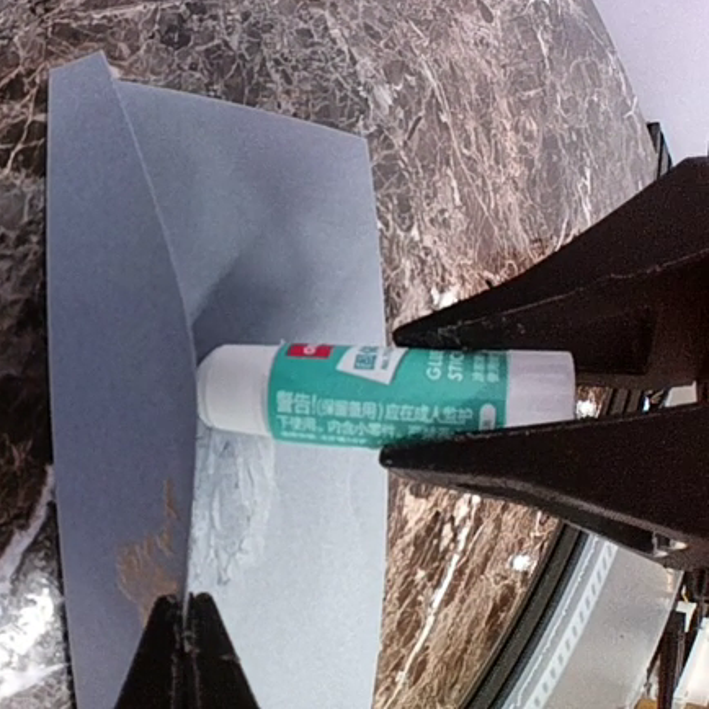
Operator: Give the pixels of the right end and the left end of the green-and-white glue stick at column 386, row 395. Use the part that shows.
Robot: column 574, row 391 and column 197, row 394
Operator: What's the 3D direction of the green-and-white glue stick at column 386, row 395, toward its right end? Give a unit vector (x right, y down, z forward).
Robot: (0.98, -0.02, -0.22)
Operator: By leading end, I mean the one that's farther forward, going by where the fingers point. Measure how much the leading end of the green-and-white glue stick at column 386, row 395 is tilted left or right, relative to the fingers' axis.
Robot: 62° left
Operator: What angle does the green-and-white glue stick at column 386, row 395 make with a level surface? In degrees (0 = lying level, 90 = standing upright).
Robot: 59°
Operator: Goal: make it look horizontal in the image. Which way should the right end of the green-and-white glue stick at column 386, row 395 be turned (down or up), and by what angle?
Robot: 0°
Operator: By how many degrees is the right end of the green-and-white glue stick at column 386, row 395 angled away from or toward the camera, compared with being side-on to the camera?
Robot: 11° toward the camera
